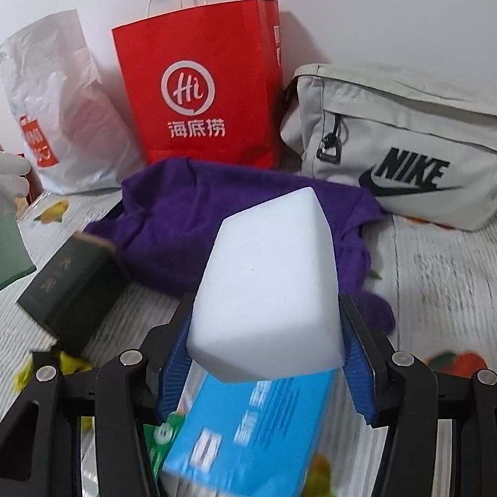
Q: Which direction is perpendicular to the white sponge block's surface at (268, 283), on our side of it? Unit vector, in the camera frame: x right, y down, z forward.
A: [-0.36, -0.70, -0.62]
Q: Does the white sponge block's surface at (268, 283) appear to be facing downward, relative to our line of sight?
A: No
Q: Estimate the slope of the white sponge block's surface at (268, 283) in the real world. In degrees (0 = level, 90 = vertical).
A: 16 degrees
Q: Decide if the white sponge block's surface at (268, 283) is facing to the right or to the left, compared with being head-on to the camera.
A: Left
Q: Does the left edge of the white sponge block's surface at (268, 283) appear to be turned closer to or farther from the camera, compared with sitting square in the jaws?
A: Farther
